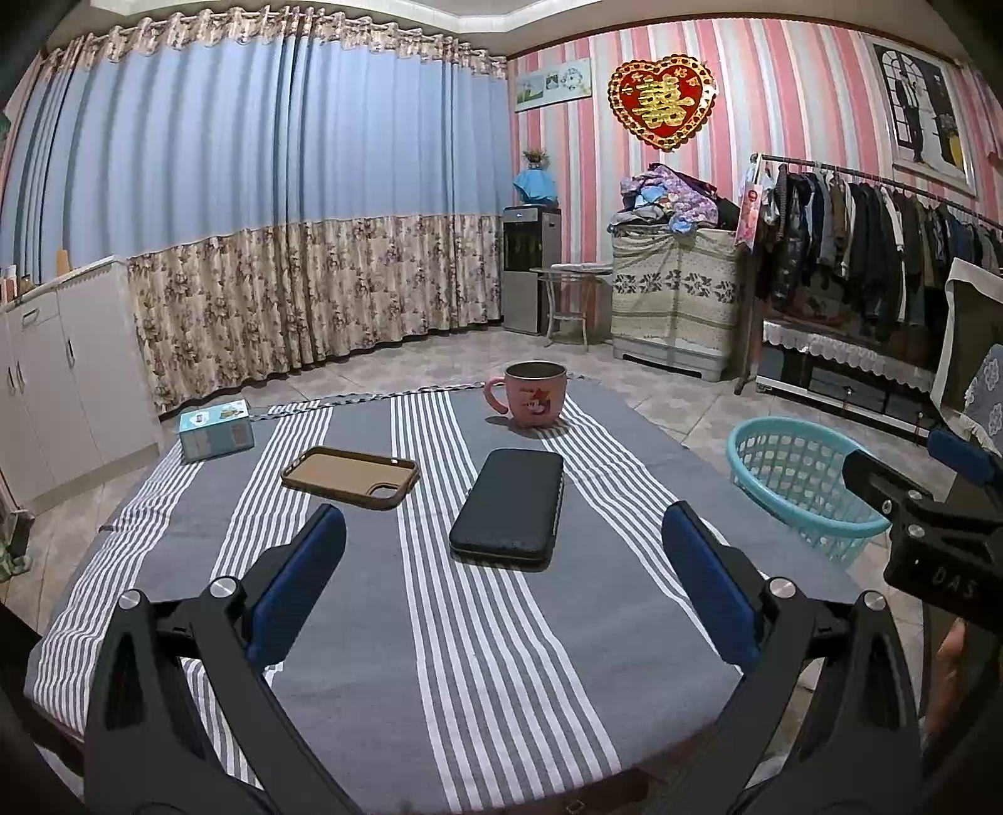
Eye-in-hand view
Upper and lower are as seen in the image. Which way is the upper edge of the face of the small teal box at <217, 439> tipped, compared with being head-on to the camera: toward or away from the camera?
toward

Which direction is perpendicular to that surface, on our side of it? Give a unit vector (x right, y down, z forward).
(0.65, 0.24, -0.72)

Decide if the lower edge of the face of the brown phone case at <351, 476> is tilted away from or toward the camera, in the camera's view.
toward

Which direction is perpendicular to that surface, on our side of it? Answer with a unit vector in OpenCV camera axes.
(-0.02, -0.92, -0.40)

